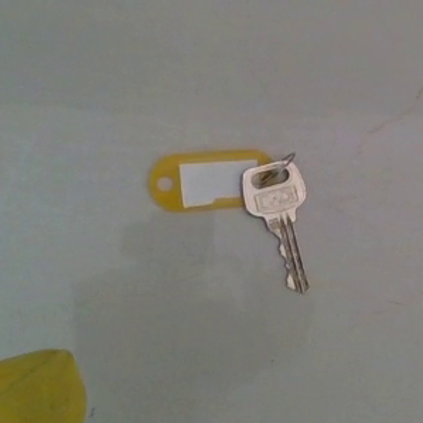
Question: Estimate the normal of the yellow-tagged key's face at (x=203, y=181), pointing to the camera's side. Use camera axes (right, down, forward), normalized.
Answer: [0.08, -0.01, -1.00]

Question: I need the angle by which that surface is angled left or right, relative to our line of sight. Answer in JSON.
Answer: {"direction": "right", "degrees": 4}

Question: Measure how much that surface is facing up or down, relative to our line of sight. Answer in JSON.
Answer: {"direction": "up", "degrees": 3}

